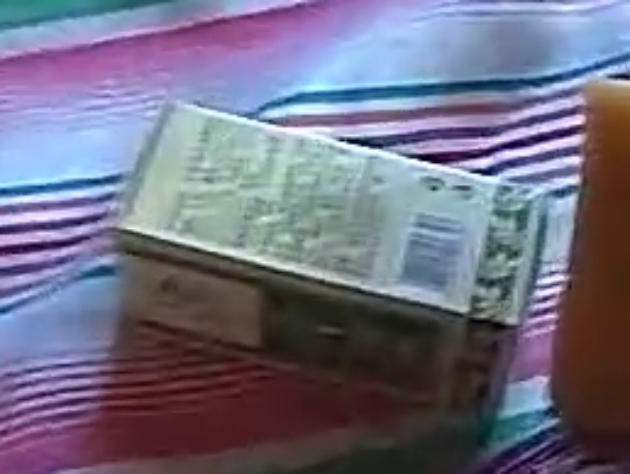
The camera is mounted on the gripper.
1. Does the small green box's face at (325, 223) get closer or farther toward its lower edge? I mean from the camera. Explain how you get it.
Normal (right, down, forward): x=0.02, y=-0.54, z=-0.84
Result: closer
